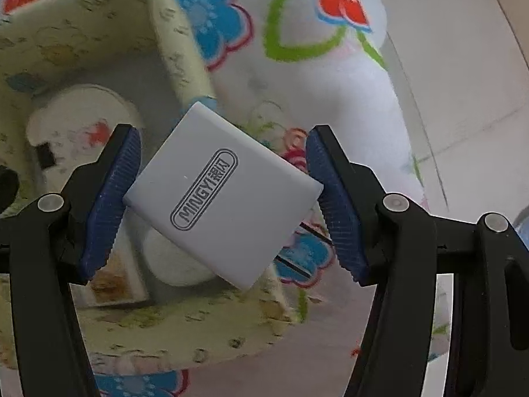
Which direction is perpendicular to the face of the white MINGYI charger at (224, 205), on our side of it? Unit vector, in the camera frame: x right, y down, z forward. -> (0.04, 0.07, -1.00)
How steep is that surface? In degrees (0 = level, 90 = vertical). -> 1 degree.
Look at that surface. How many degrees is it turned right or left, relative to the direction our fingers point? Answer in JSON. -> {"direction": "left", "degrees": 6}
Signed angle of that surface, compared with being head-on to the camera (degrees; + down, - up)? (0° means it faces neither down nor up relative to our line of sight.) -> 5
